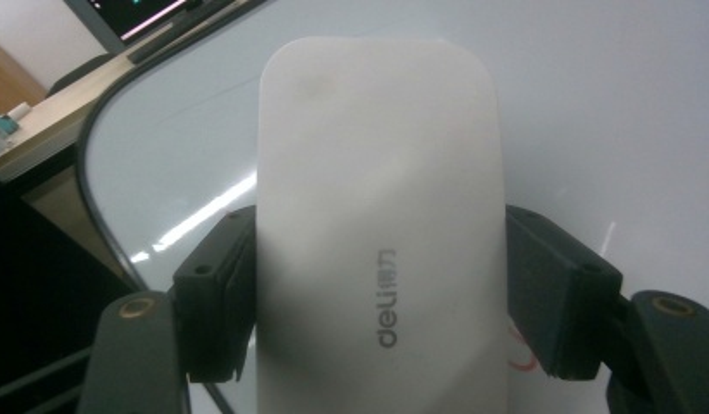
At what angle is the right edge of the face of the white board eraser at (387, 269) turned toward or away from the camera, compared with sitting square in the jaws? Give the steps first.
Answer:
Normal (right, down, forward): [0.09, -0.10, -0.99]
Line between the fingertips: [1.00, 0.00, 0.03]
Result: 3° away from the camera
